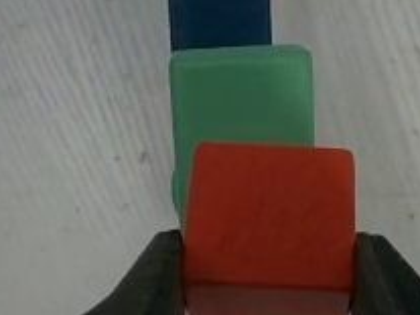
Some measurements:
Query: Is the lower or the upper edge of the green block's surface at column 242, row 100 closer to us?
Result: upper
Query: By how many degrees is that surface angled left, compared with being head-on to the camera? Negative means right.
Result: -3
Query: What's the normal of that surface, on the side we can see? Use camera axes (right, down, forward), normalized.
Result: (0.01, 0.29, -0.96)
